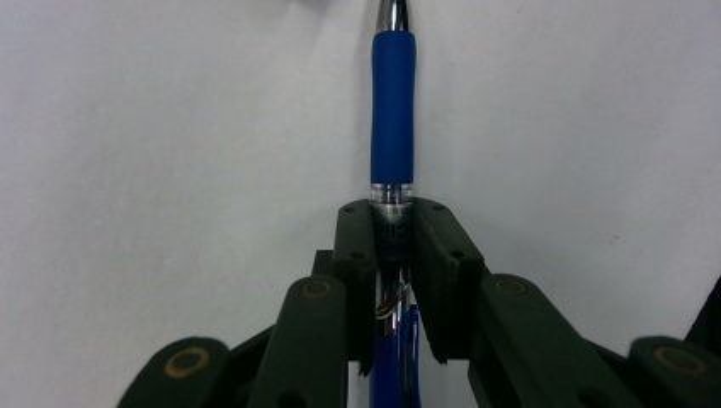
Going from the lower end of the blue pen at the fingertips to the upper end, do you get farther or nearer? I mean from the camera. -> nearer
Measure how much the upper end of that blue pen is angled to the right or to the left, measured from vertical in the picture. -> 2° to the left
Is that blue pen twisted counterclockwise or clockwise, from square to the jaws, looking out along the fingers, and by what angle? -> 2° counterclockwise
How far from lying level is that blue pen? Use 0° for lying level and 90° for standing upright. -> 1°
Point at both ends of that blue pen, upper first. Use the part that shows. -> <388, 0> and <399, 407>
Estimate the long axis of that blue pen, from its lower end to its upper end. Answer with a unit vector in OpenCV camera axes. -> (-0.04, -0.99, -0.16)
